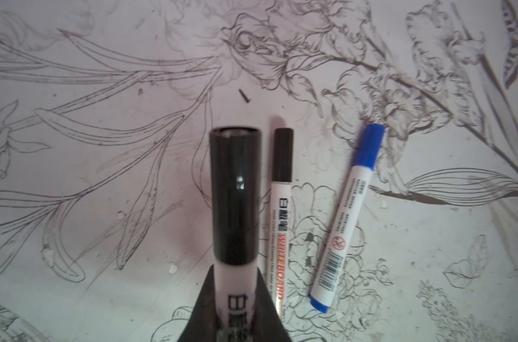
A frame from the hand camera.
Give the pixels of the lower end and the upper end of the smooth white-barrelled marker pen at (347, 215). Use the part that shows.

(316, 309) and (377, 124)

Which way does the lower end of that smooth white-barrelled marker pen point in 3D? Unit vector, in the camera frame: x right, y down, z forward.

[-0.38, 0.91, -0.15]

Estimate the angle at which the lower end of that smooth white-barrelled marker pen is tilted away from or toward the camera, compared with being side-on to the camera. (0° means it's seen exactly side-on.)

8 degrees toward.

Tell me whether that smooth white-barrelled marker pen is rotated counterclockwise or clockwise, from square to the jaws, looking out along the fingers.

Clockwise.

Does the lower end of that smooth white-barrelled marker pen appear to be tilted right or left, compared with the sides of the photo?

Left.

